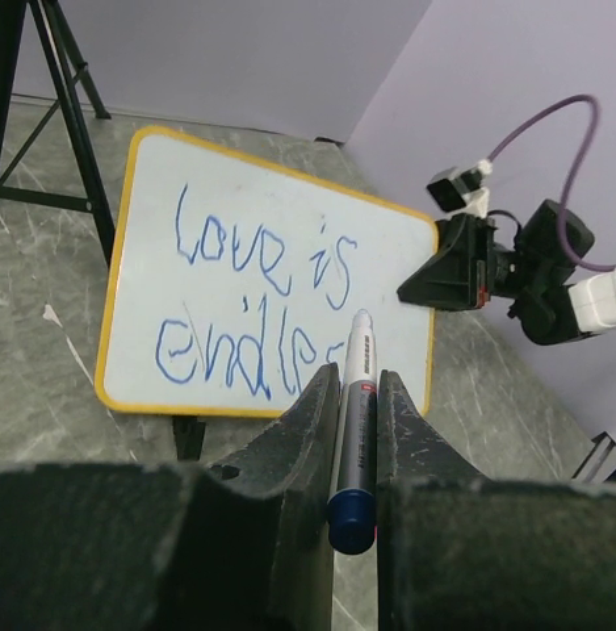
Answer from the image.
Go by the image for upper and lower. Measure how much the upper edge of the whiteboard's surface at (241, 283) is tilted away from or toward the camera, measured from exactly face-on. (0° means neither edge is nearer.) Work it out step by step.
Normal (right, down, forward): [0.48, -0.07, -0.88]
Result: away by 8°
